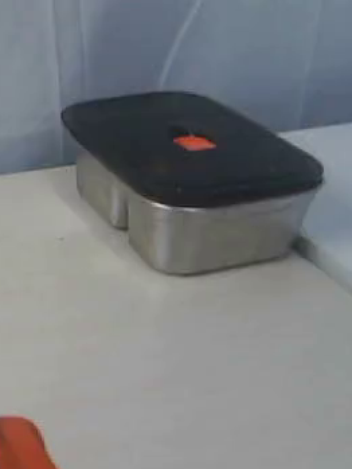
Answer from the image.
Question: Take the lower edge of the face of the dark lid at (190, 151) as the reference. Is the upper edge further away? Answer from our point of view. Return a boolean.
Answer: true

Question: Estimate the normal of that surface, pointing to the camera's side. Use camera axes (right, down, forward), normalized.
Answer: x=0.07, y=-0.89, z=-0.46

